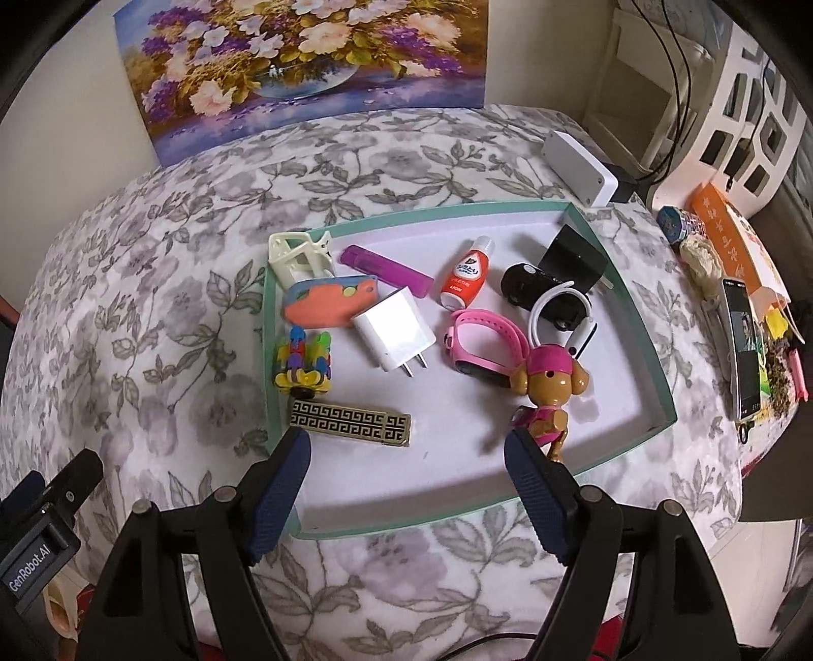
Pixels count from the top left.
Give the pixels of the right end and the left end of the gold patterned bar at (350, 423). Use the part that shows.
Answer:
(410, 434) and (290, 411)
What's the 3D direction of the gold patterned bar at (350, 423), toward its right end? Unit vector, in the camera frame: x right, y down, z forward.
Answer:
(0.99, 0.13, -0.10)
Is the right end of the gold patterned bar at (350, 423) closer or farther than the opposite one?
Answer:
closer
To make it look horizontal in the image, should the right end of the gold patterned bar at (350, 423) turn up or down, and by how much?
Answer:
turn it up by 11°
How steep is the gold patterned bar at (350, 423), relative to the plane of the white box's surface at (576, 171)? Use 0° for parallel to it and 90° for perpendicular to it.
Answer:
63°
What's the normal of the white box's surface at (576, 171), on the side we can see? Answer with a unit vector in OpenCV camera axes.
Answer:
(-0.95, 0.21, -0.23)
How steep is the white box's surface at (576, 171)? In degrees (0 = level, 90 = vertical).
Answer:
83°
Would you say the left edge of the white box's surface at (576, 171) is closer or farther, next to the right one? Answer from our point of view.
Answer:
farther
